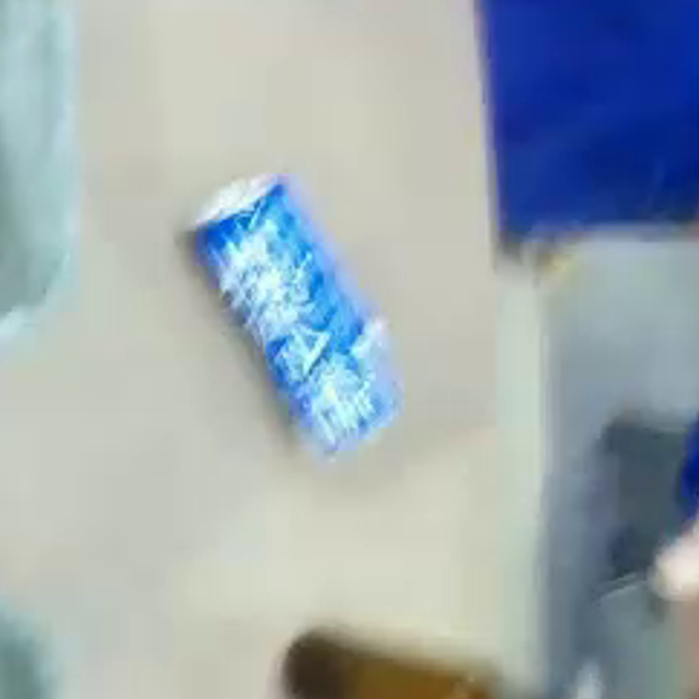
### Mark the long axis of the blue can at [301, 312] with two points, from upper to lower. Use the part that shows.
[225, 189] and [373, 437]

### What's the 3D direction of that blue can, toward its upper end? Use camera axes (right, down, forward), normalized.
(-0.47, -0.82, -0.32)

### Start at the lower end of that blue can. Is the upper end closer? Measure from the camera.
yes

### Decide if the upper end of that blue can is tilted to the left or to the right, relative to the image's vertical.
left

